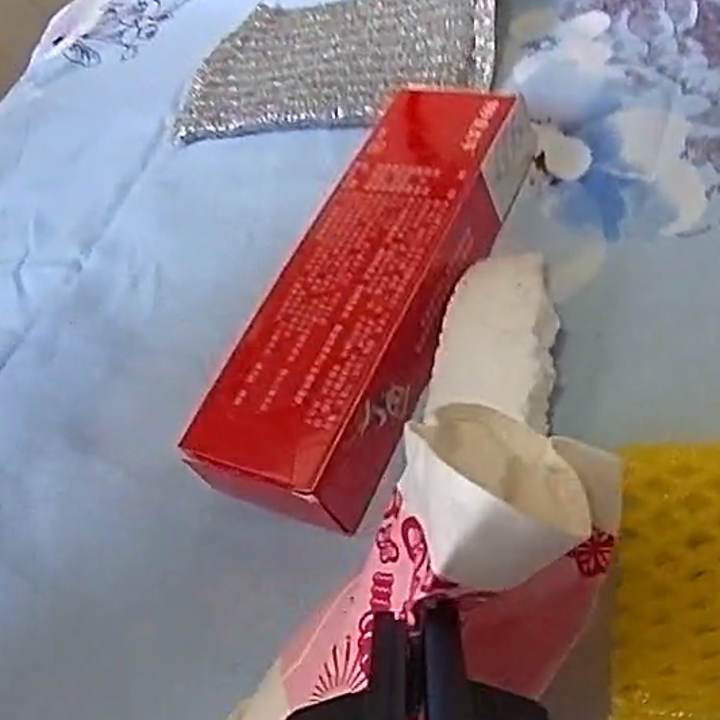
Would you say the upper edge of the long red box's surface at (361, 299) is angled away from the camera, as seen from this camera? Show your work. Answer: Normal (right, down, forward): (-0.31, -0.56, -0.77)
Result: Yes.
